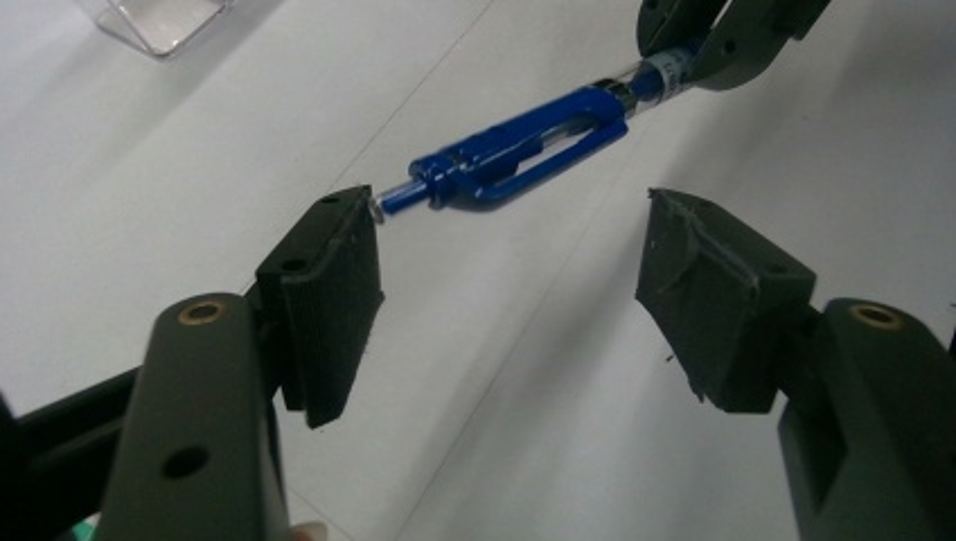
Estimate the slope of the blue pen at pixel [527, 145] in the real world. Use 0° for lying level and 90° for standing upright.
10 deg.
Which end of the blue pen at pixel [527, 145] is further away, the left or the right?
Right.
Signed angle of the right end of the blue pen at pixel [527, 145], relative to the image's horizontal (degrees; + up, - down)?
24
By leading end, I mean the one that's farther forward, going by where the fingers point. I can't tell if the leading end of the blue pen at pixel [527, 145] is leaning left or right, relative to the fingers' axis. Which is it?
Right.
